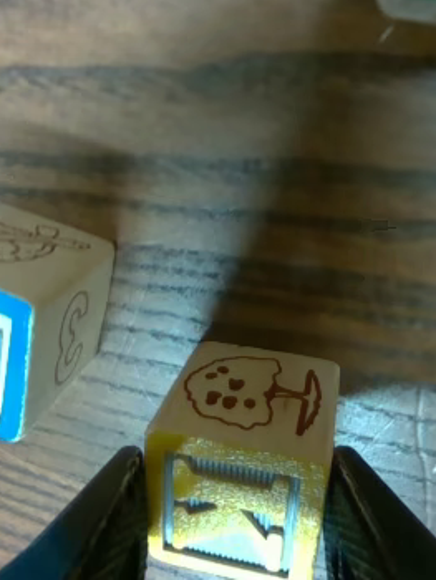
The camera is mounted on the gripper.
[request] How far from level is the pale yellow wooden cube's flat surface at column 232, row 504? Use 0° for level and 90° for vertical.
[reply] 5 deg
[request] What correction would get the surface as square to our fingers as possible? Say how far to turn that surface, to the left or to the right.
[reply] Turn it right by 11 deg
